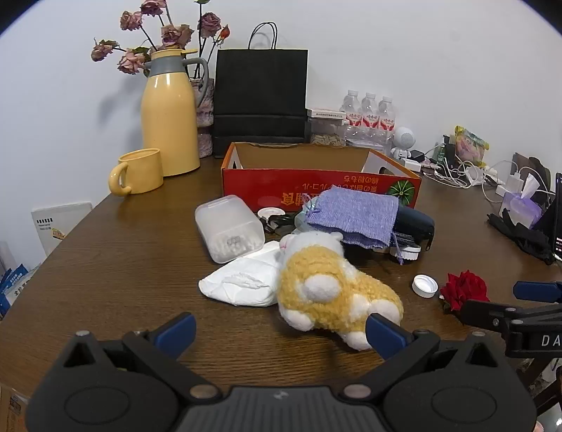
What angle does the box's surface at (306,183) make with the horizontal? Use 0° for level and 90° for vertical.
88 degrees
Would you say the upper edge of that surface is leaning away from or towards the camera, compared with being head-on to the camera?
Towards the camera
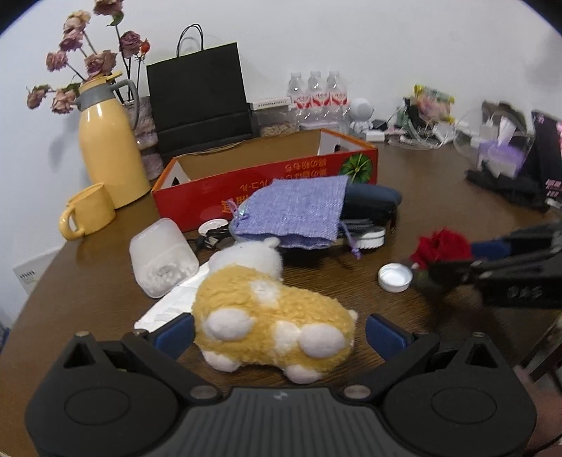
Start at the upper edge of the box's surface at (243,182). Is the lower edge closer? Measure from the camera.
No
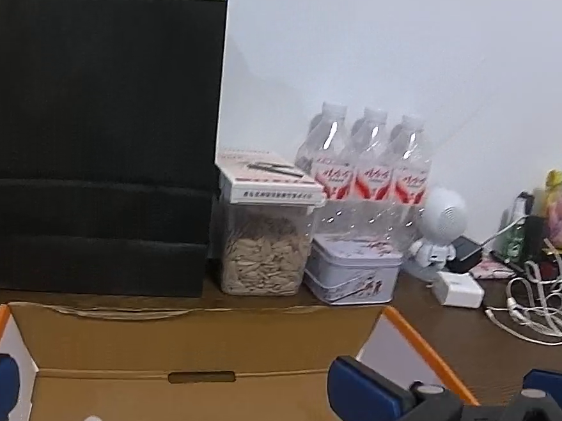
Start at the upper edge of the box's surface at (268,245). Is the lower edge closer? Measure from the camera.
No
